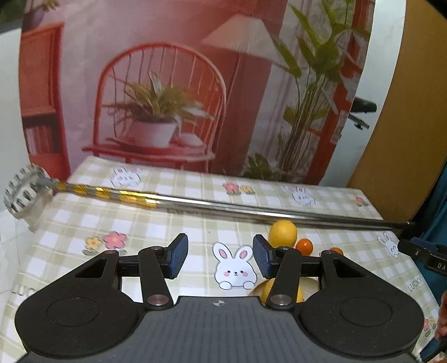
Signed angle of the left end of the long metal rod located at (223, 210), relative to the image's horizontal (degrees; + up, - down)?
7
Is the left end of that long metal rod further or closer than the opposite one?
closer
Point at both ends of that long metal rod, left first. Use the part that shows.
(37, 181) and (409, 226)
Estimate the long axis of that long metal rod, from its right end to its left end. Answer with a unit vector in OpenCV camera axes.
[-0.98, -0.14, -0.14]
